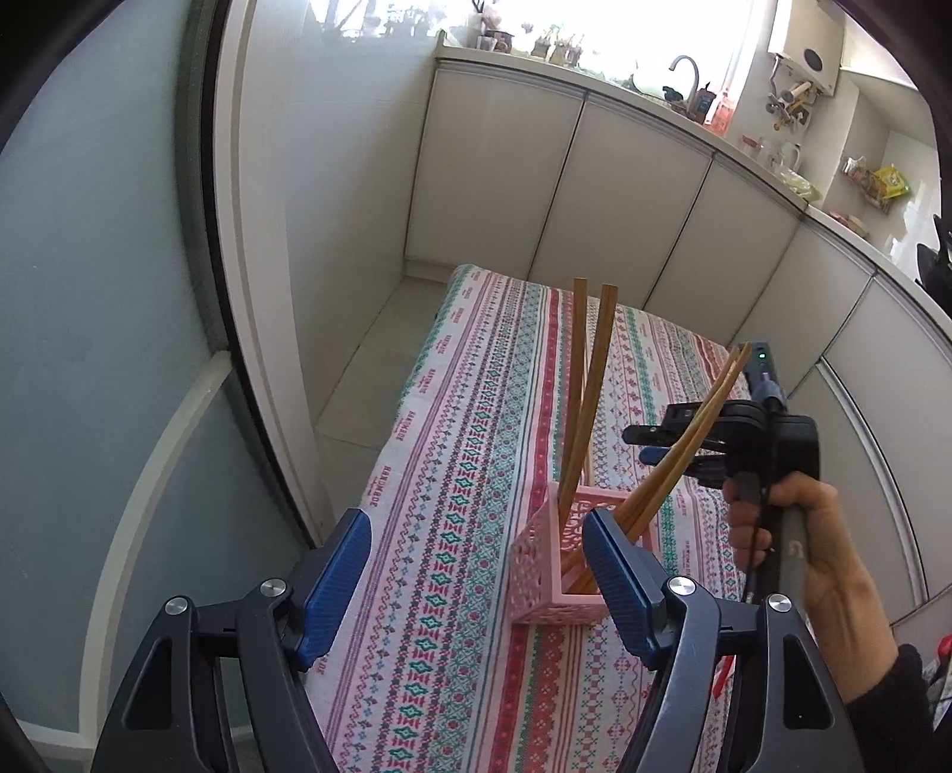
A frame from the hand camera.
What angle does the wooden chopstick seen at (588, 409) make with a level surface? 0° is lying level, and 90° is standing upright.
63°

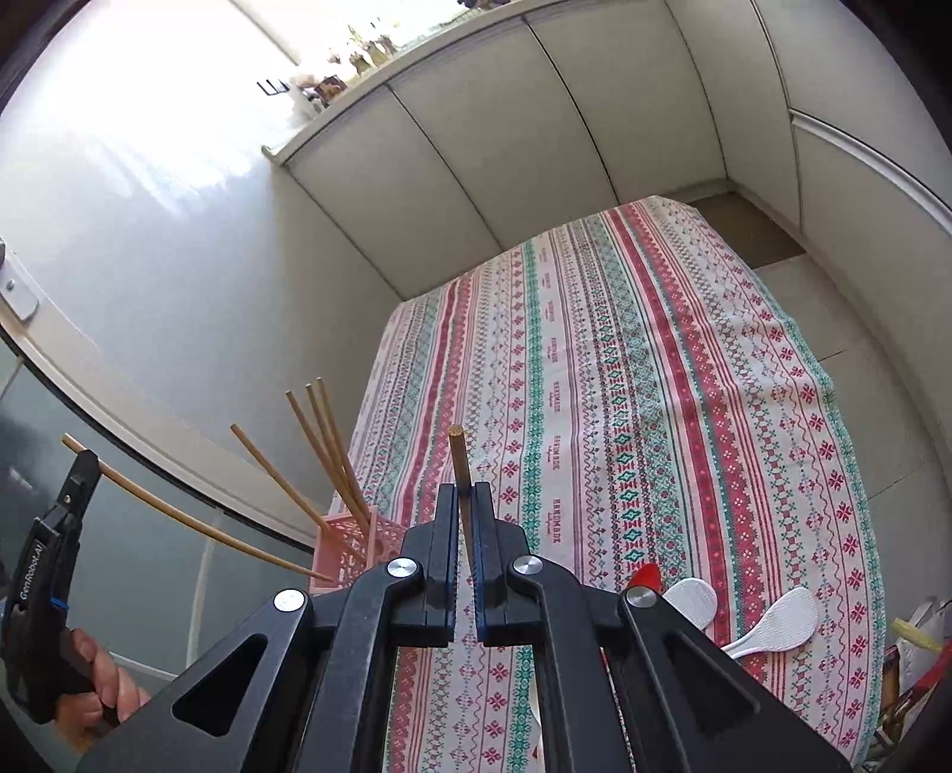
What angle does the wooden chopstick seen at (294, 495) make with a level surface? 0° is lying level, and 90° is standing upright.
61°

